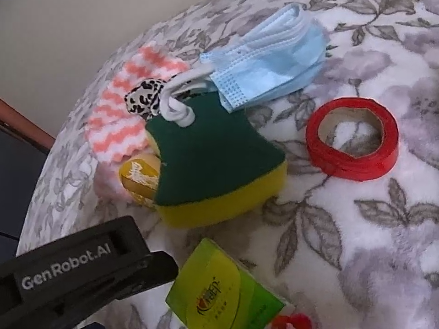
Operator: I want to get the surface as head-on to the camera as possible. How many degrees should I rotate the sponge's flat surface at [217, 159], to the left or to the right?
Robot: Turn it to the right by 13°
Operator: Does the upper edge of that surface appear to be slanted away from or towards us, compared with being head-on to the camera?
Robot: Away from us
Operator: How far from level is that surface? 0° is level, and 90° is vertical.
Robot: 24°
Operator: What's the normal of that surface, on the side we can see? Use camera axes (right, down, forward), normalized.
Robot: x=-0.17, y=-0.65, z=-0.74
